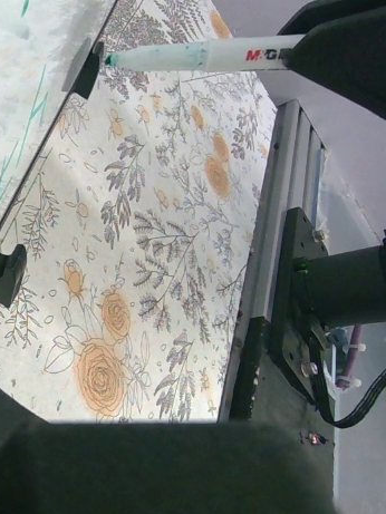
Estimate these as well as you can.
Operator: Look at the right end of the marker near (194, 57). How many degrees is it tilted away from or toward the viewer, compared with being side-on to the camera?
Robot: 0°.
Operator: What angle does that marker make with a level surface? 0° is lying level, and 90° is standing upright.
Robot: 54°.
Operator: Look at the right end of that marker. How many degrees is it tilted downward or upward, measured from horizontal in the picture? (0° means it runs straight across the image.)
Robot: 2° up.
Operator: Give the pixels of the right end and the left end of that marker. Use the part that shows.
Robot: (299, 52) and (105, 60)
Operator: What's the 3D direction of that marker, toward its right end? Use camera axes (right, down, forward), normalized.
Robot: (0.99, 0.15, 0.05)
